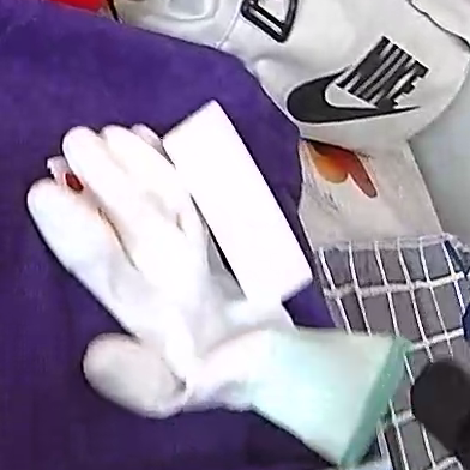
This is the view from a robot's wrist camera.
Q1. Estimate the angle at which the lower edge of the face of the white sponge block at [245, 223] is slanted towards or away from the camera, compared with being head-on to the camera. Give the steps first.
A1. Normal (right, down, forward): [0.02, 0.14, -0.99]
Result: 7° away

